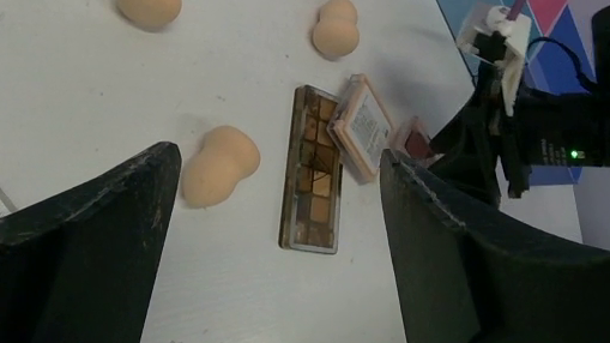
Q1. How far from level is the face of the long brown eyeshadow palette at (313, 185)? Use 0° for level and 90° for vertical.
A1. 1 degree

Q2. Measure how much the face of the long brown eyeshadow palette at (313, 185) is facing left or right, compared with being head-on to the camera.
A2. right by 43 degrees

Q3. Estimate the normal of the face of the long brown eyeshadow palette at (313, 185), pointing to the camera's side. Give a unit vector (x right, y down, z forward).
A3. (0.67, -0.06, -0.74)

